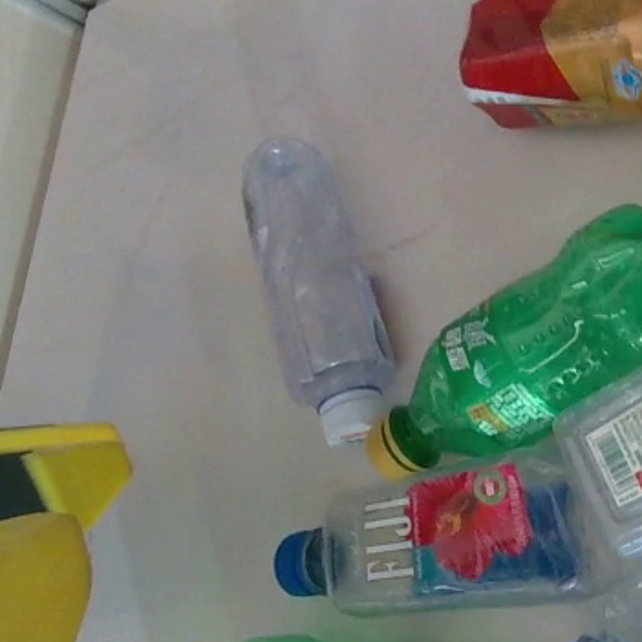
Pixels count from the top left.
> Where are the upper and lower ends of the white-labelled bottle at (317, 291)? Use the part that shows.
(277, 138) and (357, 442)
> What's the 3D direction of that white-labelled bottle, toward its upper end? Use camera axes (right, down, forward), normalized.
(-0.22, -0.86, 0.45)
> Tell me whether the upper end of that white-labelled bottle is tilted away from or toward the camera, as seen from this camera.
away from the camera
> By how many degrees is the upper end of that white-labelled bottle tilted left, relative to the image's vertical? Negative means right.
15
